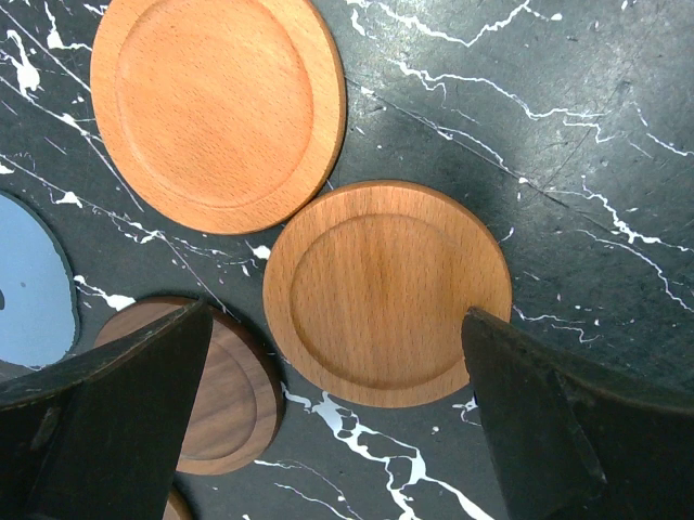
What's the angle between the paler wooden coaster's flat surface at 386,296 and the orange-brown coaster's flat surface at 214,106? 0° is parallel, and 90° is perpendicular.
2°

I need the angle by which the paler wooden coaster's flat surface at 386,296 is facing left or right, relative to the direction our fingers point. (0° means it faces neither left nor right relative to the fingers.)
left by 11°

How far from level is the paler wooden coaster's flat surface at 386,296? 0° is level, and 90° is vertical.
2°

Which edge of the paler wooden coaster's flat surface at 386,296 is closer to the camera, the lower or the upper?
the upper edge

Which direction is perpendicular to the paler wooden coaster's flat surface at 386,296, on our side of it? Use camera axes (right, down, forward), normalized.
x=-0.16, y=0.35, z=-0.92

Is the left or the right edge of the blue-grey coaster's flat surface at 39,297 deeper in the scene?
the left edge

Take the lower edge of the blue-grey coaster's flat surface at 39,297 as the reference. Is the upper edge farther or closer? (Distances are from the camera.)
closer

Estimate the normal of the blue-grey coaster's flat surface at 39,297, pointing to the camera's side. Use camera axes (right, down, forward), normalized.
x=-0.15, y=0.32, z=-0.94

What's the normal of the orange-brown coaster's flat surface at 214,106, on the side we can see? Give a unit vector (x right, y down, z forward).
x=-0.15, y=0.31, z=-0.94

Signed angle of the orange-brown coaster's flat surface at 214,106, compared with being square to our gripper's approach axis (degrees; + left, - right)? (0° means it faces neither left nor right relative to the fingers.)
10

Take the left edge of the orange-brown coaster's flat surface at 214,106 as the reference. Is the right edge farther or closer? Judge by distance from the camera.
closer

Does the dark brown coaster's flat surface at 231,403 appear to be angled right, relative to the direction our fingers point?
no

